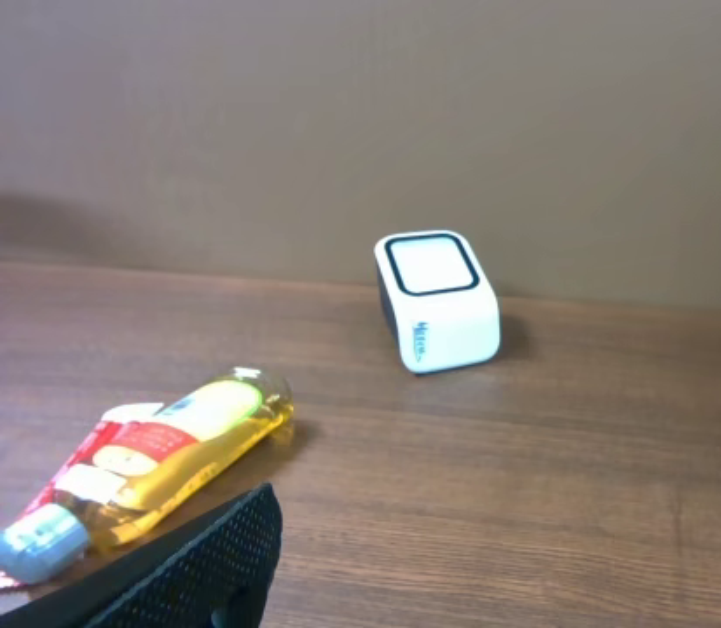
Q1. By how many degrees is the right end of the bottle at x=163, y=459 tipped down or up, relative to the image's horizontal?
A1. up by 34°

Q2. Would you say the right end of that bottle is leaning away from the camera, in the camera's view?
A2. yes

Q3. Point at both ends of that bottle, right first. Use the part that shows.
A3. x=281, y=377 and x=2, y=569

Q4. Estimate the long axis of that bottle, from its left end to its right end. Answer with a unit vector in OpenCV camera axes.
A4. x=0.62, y=-0.44, z=0.65

